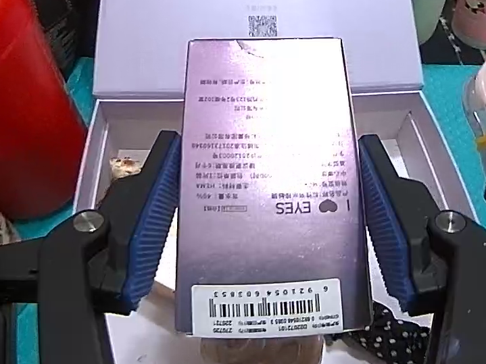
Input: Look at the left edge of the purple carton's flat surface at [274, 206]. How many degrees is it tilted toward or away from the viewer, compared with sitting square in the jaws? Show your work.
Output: Normal (right, down, forward): (-0.02, -0.25, -0.97)
Line between the fingertips: (1.00, 0.01, -0.03)
Result: 1 degree toward
